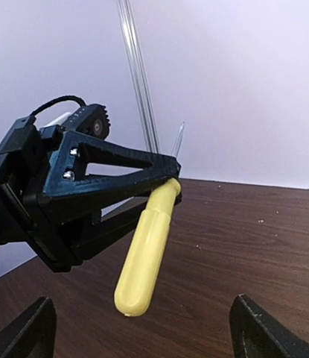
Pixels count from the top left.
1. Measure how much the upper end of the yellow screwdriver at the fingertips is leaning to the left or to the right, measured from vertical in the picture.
right by 17 deg
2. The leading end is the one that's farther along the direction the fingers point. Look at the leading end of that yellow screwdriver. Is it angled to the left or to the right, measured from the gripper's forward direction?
right
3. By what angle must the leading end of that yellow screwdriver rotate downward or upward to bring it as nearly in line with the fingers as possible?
turn it down by 26 deg
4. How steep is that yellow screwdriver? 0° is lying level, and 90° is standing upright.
27 deg
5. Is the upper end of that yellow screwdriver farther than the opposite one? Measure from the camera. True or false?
true
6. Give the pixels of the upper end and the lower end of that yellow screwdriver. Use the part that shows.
[168, 177] and [126, 316]
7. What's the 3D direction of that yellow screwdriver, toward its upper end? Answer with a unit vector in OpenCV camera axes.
[0.24, -0.74, 0.62]
